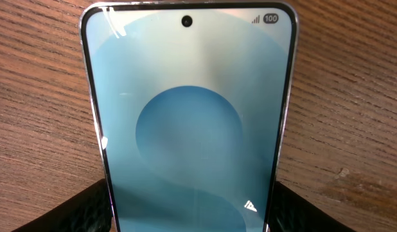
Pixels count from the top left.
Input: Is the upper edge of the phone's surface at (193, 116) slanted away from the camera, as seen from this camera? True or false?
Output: false
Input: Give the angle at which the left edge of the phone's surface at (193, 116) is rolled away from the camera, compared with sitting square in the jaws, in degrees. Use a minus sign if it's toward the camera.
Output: -1
